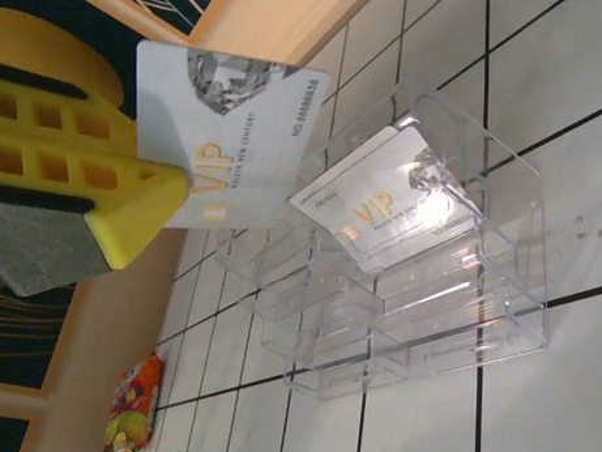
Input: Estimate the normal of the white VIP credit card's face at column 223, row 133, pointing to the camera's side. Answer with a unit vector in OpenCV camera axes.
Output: (0.16, 0.82, -0.56)
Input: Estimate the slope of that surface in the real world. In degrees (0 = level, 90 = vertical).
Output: 77 degrees
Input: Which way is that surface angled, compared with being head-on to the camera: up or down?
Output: down
